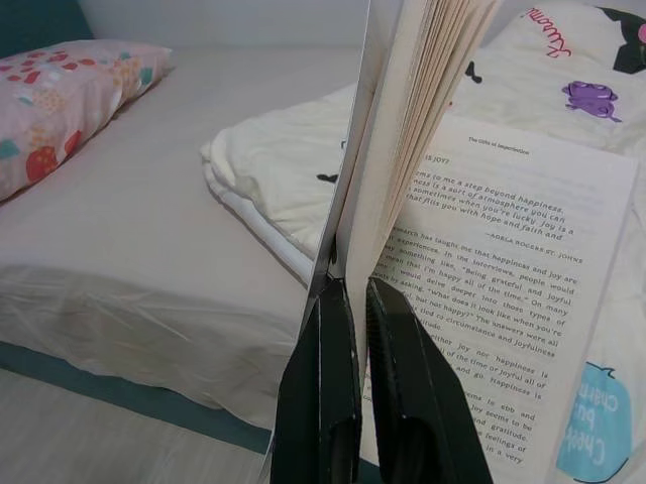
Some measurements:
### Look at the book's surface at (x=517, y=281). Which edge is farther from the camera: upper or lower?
the upper edge

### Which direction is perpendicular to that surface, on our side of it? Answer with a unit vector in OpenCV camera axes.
x=-0.03, y=-0.30, z=-0.95

